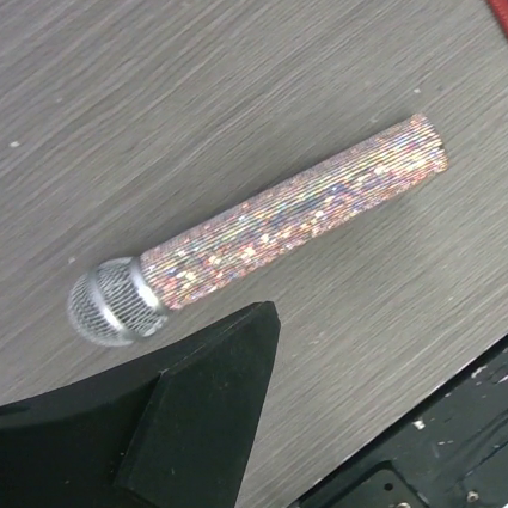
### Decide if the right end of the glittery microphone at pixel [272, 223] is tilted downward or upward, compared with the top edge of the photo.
up

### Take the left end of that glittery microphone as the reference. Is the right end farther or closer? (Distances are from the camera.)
closer

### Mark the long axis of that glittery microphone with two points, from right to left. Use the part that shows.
[438, 135] and [75, 329]

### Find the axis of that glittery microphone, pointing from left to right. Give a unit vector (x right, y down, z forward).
(0.86, -0.48, -0.18)

